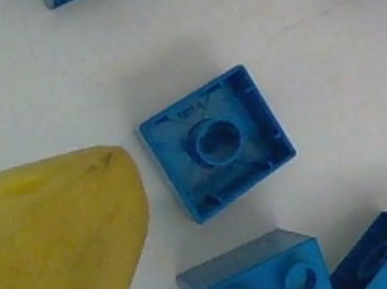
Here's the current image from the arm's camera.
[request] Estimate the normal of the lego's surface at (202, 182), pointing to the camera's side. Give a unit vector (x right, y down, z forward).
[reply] (0.16, -0.10, -0.98)
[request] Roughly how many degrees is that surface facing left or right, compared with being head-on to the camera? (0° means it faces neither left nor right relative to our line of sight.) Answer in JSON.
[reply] {"direction": "right", "degrees": 10}
